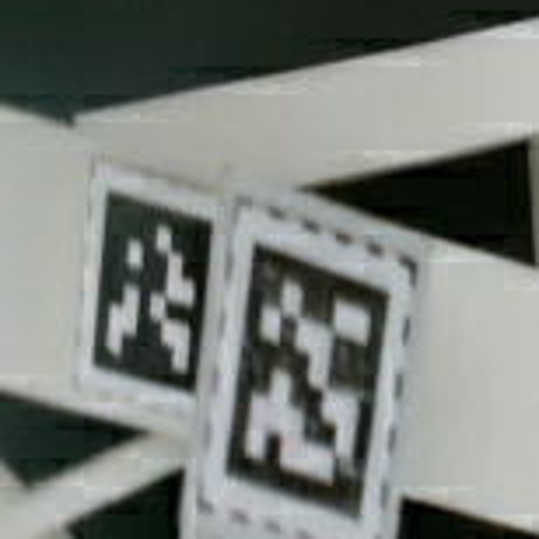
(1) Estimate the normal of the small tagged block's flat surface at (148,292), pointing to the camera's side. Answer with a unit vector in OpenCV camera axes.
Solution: (-0.15, 0.02, -0.99)
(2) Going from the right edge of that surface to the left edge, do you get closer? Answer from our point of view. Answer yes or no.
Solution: No.
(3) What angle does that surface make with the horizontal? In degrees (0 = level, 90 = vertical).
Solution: 1°.
